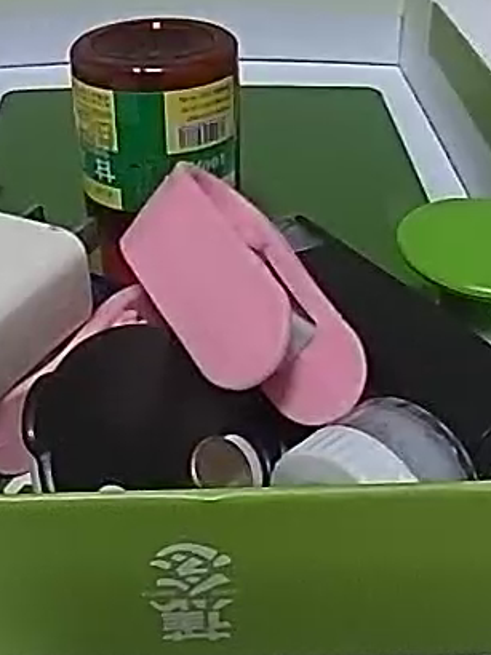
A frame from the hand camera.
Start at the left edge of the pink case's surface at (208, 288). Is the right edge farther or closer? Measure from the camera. closer
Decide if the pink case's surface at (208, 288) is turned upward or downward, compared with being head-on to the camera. upward
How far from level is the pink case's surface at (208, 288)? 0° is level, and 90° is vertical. 40 degrees
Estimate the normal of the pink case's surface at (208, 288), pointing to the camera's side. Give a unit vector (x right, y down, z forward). (-0.52, -0.39, -0.76)
